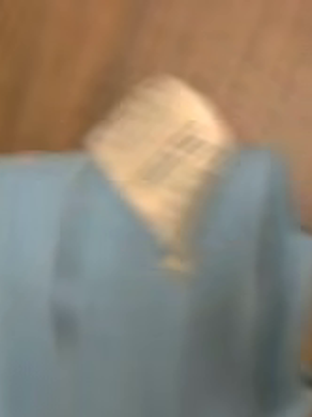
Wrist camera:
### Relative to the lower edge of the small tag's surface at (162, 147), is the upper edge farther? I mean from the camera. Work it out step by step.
Normal (right, down, forward): (-0.27, -0.11, -0.96)
Result: Yes

